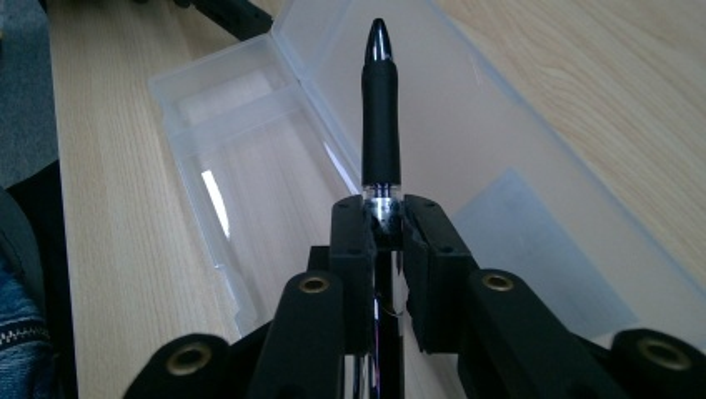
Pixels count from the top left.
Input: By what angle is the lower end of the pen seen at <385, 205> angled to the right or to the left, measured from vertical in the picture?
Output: right by 2°
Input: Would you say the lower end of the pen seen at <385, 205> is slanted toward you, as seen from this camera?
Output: yes
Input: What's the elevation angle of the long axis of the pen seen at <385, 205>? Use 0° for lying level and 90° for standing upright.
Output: 14°
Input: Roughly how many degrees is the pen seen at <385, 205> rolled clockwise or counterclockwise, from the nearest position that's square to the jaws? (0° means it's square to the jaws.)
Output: CCW by 2°
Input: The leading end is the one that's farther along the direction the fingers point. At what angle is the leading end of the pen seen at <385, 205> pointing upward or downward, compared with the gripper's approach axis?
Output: up by 62°
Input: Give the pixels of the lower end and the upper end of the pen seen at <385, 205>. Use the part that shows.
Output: <392, 397> and <378, 19>
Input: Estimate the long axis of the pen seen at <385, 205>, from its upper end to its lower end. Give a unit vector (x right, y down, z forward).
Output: x=0.02, y=0.98, z=-0.18
